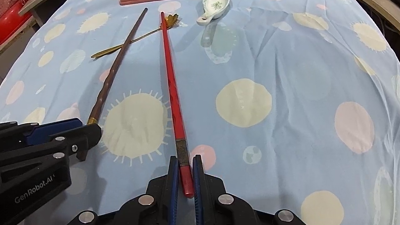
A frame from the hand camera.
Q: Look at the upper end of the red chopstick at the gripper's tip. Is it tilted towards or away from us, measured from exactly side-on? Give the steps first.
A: Ends: upper (x=162, y=12); lower (x=189, y=198)
Axis, lower to upper (right, down, forward): (-0.19, -0.80, 0.57)
Result: Away from us.
